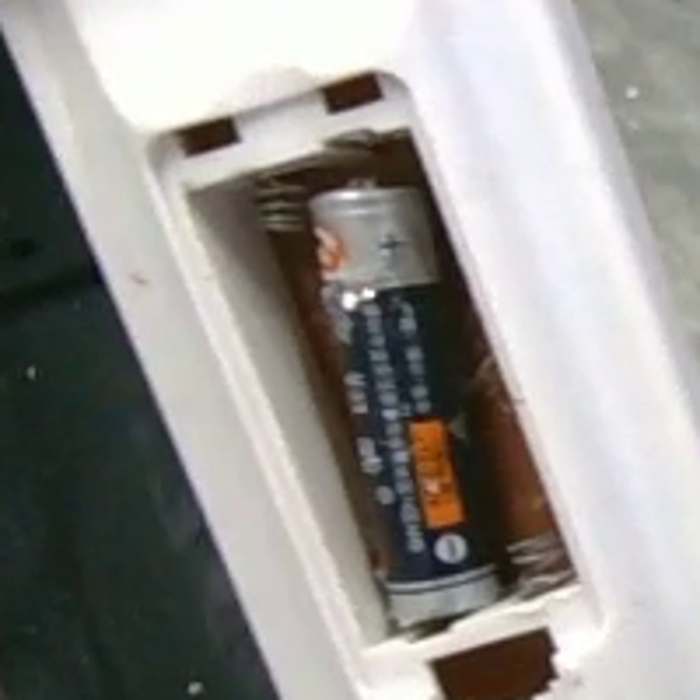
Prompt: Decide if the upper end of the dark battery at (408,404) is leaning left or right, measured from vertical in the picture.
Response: left

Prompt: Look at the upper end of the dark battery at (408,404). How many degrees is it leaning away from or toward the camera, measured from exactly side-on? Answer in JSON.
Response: {"direction": "away", "degrees": 1}

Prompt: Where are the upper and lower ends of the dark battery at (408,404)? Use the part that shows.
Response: (362,183) and (454,619)

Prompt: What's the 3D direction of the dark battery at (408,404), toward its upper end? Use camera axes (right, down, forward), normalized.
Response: [-0.17, -0.98, 0.05]

